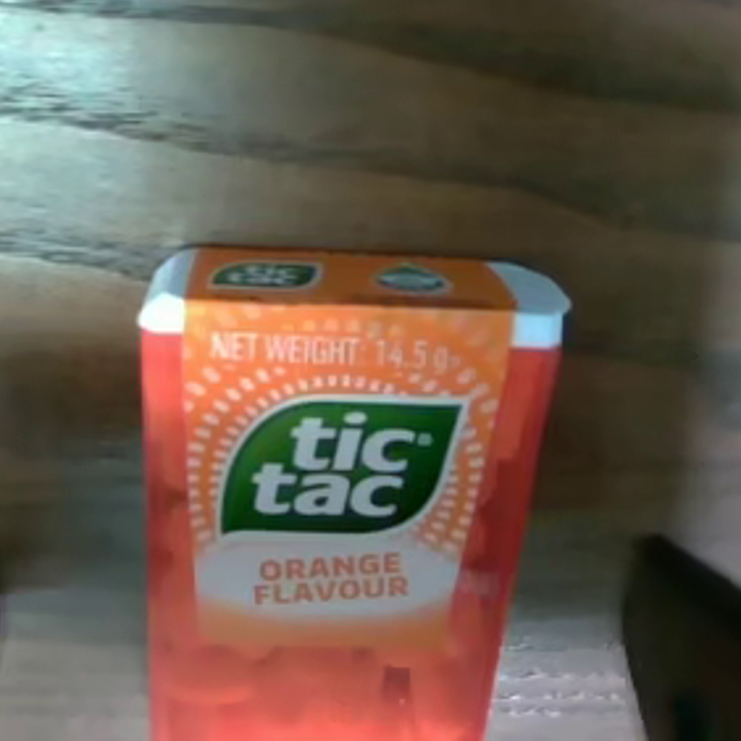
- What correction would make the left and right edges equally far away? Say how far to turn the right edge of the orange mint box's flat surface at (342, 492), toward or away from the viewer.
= turn it toward the viewer by 6°
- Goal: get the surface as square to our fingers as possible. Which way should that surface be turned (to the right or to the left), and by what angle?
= turn it left by 6°
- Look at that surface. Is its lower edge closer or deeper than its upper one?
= deeper
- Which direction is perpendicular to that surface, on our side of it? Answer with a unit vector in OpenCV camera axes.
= [0.12, 0.44, -0.89]
